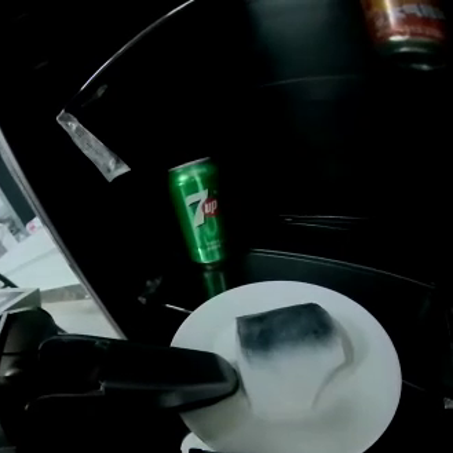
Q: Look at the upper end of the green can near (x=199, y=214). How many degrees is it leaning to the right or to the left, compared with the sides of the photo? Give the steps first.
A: Ends: upper (x=186, y=162); lower (x=210, y=264)
Result: 13° left.
